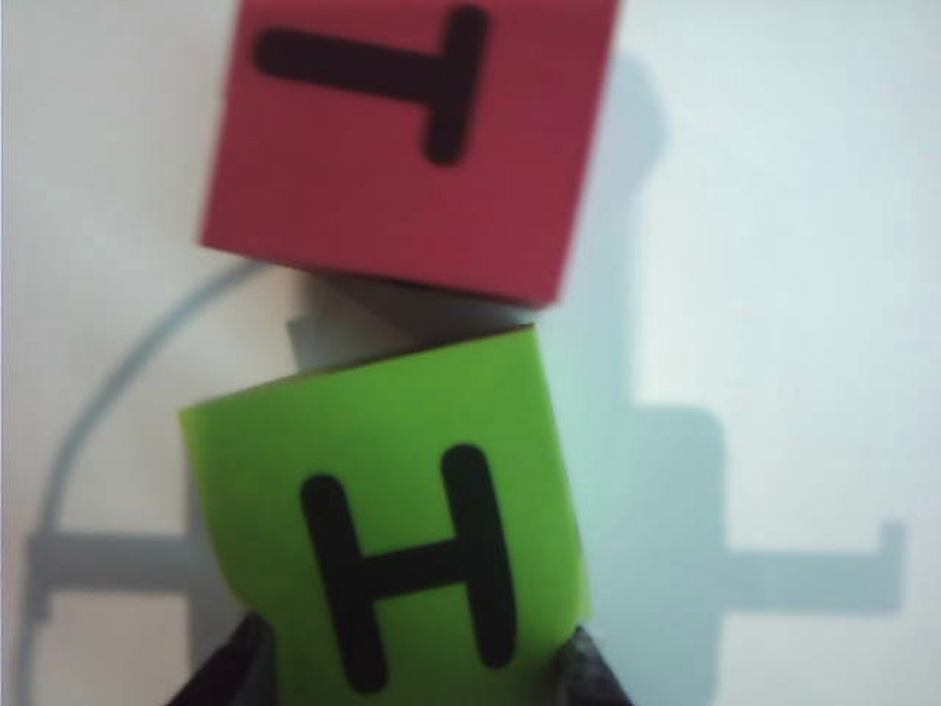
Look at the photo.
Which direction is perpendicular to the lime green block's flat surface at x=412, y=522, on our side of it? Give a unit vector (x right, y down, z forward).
[0.01, 0.01, -1.00]
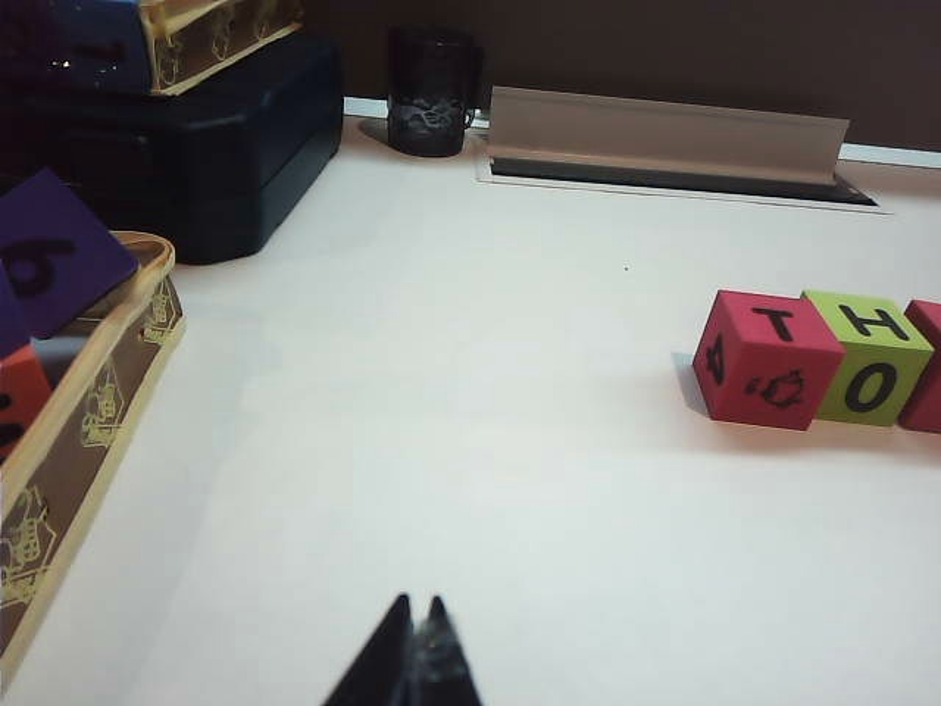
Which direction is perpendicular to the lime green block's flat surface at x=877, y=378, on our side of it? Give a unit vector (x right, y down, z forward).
[-0.06, 0.56, -0.83]
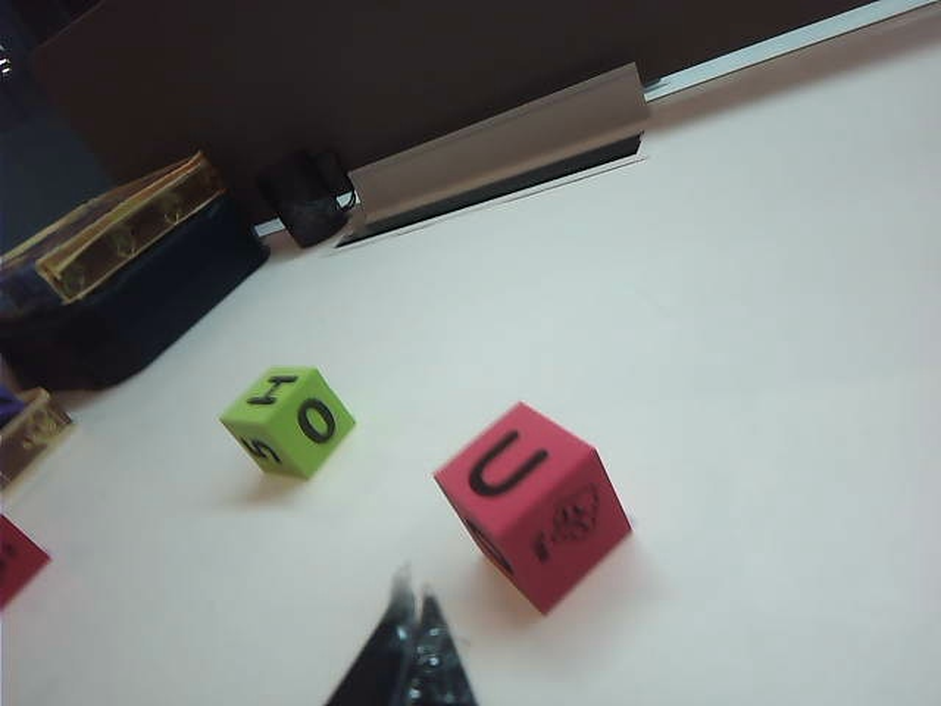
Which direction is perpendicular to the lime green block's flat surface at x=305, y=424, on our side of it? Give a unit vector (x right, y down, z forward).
[0.75, -0.02, -0.67]
